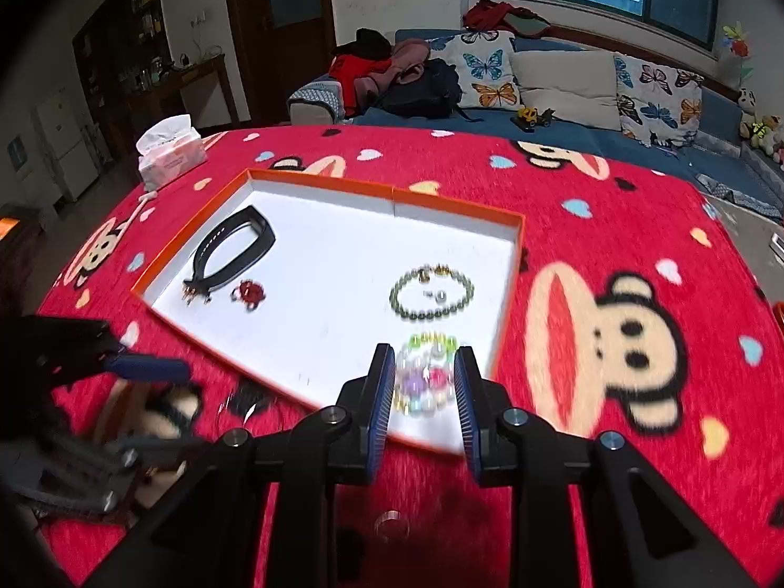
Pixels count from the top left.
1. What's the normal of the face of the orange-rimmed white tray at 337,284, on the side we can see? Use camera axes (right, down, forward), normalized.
[-0.08, -0.60, -0.80]
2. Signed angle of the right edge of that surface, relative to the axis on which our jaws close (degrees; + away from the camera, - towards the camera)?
-1
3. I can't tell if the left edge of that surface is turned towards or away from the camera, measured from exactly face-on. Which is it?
Away
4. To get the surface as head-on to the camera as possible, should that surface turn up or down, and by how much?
Turn it 40 degrees down
